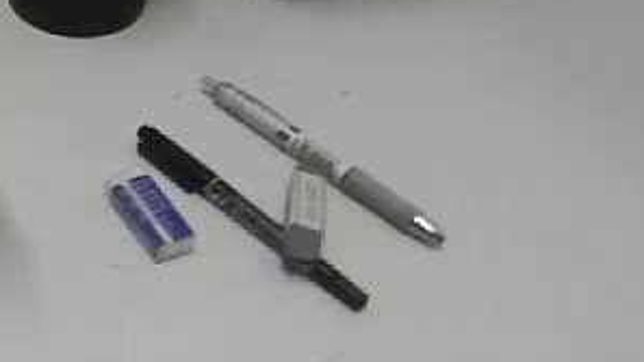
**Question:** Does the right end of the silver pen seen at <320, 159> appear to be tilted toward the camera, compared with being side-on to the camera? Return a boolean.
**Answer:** True

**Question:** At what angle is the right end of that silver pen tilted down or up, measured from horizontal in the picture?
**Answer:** Down by 34 degrees

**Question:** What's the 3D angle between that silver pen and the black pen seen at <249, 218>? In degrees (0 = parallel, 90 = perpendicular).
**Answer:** 1 degree

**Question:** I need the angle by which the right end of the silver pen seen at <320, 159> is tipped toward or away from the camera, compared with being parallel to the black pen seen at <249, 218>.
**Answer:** Away by 1 degree

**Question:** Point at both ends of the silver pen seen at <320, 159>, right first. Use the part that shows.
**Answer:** <443, 242> and <202, 79>

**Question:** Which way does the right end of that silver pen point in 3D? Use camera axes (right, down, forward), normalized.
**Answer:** [0.77, 0.55, -0.33]

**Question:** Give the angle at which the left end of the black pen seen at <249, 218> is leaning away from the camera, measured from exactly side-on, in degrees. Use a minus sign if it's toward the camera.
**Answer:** 22

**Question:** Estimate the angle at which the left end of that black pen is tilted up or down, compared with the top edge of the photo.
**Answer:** Up by 38 degrees

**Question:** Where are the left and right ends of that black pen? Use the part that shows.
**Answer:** <137, 132> and <365, 306>

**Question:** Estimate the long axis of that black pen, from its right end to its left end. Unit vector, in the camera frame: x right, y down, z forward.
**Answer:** [-0.75, -0.56, 0.35]

